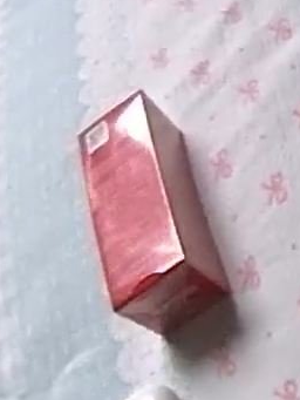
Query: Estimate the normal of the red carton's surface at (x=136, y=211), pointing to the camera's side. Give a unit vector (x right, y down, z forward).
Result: [-0.55, -0.43, -0.72]
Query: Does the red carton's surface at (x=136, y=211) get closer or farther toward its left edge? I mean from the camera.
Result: Farther.
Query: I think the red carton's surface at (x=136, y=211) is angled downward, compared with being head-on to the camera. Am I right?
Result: No.
